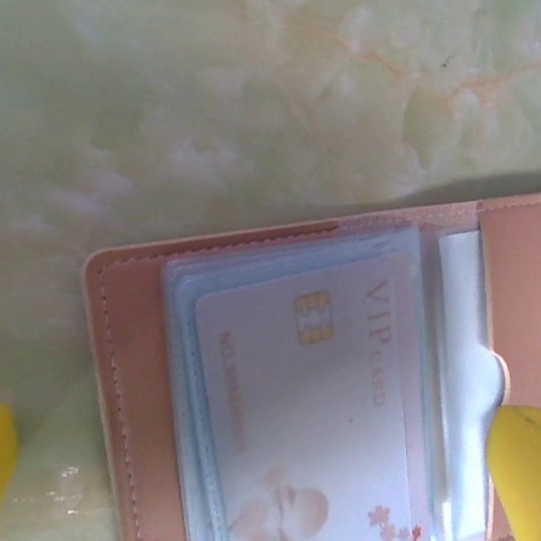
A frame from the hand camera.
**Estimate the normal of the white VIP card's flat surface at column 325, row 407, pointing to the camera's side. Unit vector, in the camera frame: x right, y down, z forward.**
(0.39, 0.11, -0.91)

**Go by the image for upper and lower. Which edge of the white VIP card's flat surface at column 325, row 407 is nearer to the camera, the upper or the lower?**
upper

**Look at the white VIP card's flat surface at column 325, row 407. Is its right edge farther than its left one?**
yes

